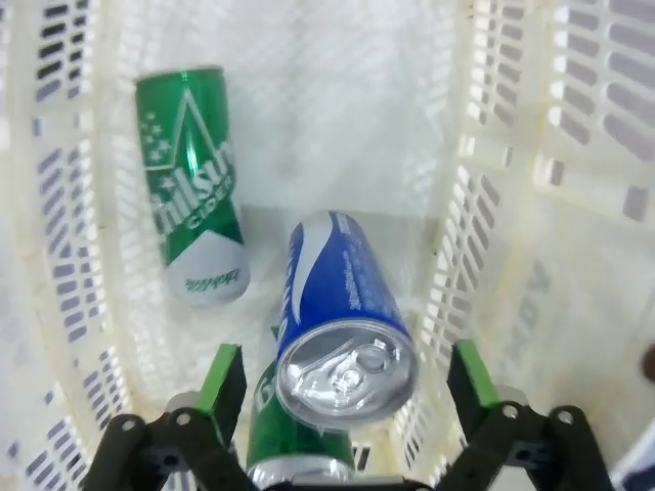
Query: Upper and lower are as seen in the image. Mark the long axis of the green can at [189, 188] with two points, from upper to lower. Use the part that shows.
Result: [169, 71] and [217, 304]
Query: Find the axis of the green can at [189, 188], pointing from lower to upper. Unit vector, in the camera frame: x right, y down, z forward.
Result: [-0.10, -0.91, -0.39]
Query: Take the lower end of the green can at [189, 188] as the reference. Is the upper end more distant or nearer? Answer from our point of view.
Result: nearer
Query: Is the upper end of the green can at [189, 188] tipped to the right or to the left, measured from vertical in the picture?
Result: to the left
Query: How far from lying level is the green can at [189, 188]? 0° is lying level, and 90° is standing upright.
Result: 2 degrees
